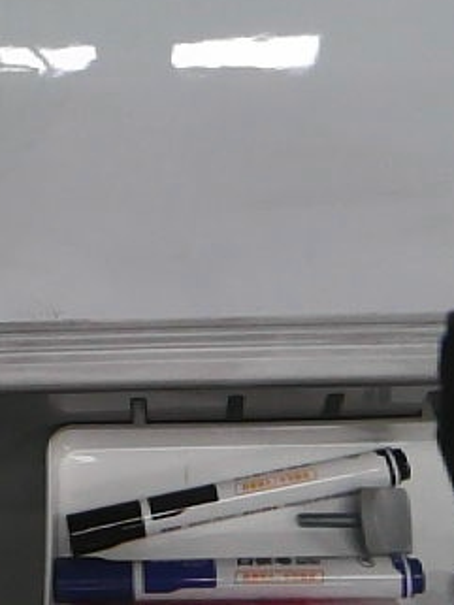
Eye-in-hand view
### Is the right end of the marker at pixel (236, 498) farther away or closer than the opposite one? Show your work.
Ends: right (407, 460); left (68, 536)
Axis, left to right (right, down, forward): (0.96, -0.21, 0.18)
Result: farther away

